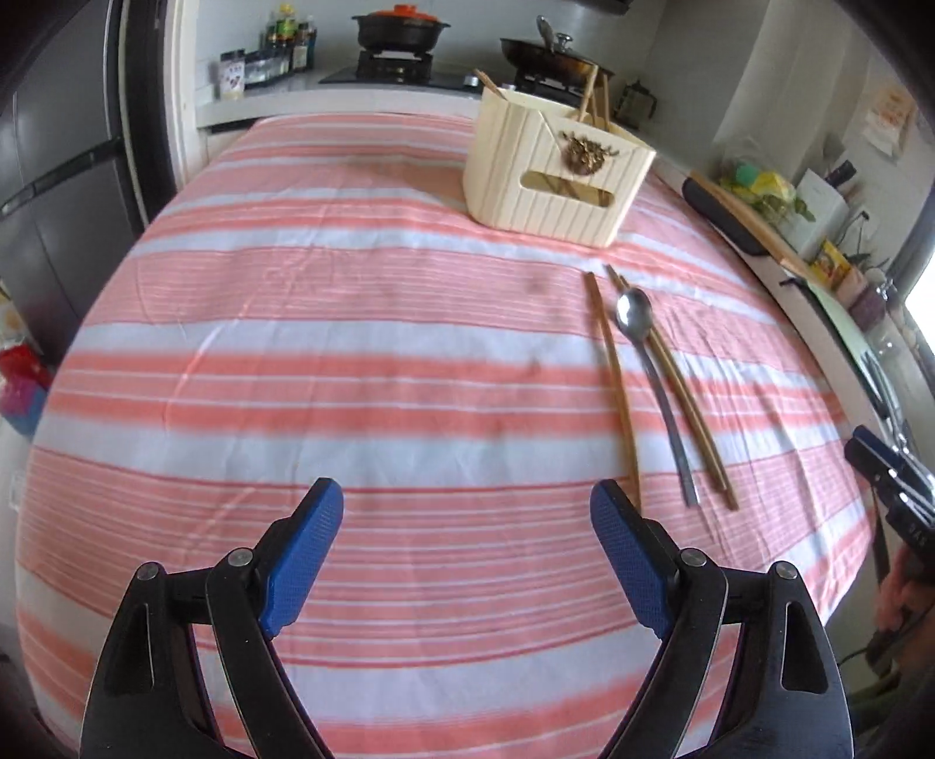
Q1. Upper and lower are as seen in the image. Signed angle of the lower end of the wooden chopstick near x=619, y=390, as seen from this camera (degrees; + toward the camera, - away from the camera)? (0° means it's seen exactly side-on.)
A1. 38

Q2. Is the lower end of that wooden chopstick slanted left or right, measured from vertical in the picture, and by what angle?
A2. 11° right

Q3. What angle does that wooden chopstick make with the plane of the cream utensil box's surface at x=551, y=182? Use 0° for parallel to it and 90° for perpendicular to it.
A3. 81°

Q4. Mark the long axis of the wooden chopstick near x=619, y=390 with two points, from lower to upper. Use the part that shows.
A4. x=638, y=511 and x=589, y=271

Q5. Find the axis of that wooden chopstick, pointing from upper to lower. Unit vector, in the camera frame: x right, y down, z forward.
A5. (-0.07, 0.80, -0.60)

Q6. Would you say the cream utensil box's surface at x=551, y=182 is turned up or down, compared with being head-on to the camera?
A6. down

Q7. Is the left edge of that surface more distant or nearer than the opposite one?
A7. nearer

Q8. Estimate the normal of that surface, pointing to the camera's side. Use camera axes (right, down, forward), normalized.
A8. (0.08, 0.81, -0.58)

